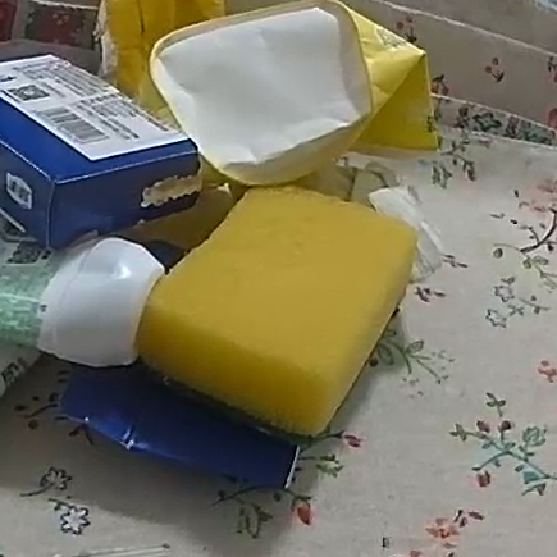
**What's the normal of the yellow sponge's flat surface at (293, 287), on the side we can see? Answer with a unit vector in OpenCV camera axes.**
(0.15, -0.76, -0.63)

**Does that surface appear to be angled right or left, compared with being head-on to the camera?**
Right

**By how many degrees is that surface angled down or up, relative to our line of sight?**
Up by 50 degrees

